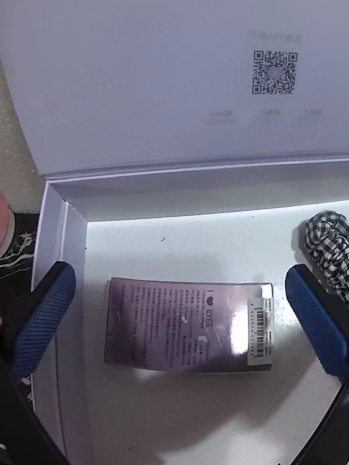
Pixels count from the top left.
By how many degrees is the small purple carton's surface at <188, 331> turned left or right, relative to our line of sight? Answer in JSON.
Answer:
{"direction": "left", "degrees": 2}
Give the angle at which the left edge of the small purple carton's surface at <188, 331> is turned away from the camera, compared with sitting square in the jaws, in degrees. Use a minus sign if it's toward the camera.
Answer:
5
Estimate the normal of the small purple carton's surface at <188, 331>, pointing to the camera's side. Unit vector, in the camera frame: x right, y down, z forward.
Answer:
x=-0.09, y=-0.28, z=-0.96
